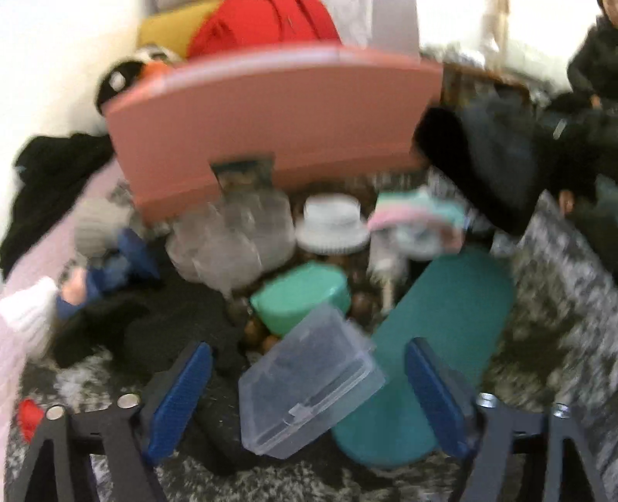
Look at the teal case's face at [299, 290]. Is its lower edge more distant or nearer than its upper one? Nearer
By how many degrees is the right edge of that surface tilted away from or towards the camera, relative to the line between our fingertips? 4 deg towards
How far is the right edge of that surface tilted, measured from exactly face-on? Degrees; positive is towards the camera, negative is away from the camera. 7
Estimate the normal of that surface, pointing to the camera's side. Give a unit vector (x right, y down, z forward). [-0.06, -0.78, -0.62]
